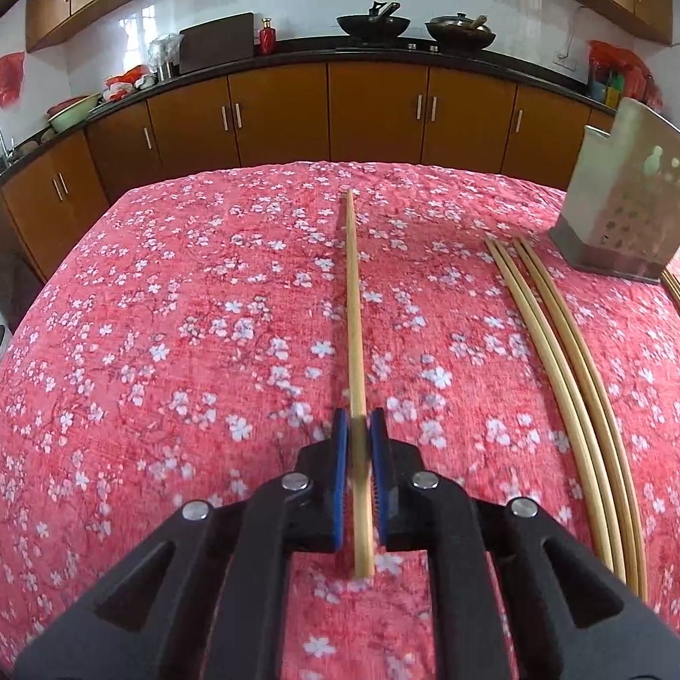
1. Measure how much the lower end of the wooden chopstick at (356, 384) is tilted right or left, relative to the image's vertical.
right by 2 degrees
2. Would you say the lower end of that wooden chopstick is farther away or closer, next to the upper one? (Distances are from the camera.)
closer
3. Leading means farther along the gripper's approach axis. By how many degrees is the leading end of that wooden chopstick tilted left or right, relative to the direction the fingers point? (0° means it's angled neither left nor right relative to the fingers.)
left by 2 degrees
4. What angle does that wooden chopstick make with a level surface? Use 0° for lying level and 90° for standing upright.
1 degree
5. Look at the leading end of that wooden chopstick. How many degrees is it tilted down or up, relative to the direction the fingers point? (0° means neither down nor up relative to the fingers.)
up by 36 degrees
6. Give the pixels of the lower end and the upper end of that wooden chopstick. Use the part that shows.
(365, 577) and (349, 190)
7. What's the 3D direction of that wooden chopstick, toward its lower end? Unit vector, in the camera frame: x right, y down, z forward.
x=0.00, y=0.78, z=-0.63
